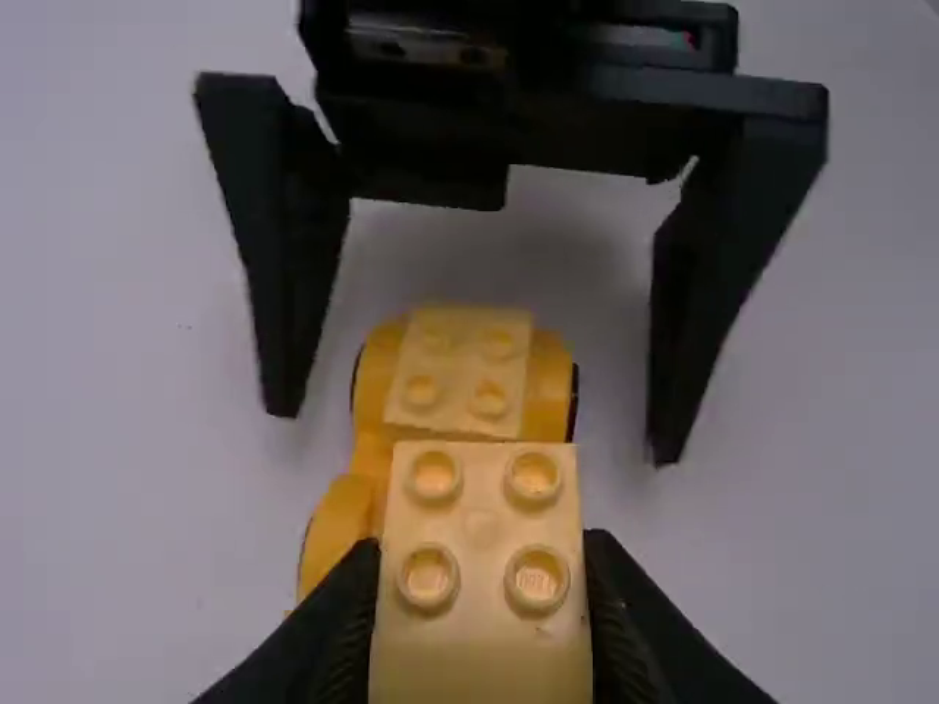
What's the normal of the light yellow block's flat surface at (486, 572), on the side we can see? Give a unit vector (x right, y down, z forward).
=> x=0.00, y=-0.56, z=-0.83
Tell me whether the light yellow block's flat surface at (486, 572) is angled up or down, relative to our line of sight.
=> Up
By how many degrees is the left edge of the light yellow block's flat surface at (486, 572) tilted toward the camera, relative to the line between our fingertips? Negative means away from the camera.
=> 2
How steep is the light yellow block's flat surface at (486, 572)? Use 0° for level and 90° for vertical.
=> 1°
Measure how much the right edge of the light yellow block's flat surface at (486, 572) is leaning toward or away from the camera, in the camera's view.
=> Away from the camera by 2°
